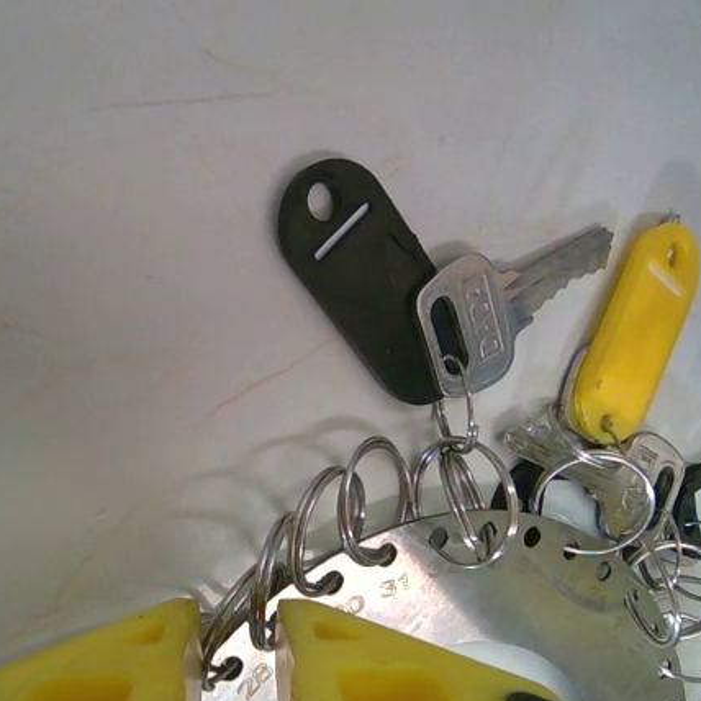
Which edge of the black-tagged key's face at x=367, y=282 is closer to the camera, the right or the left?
left
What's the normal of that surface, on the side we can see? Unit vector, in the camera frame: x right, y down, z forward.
[0.48, 0.09, -0.87]
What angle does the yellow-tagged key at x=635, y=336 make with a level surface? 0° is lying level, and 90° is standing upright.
1°
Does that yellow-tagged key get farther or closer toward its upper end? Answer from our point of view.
farther
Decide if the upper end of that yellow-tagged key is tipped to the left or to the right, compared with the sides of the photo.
right
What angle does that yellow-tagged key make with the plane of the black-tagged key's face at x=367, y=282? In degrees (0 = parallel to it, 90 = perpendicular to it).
3°
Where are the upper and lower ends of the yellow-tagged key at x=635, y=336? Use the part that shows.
x=681, y=225 and x=592, y=439
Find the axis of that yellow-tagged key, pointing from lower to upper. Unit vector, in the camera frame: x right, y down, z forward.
[0.39, -0.90, 0.18]
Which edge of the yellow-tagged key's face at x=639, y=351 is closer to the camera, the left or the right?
left
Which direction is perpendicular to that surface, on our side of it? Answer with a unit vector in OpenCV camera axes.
[0.53, 0.07, -0.84]
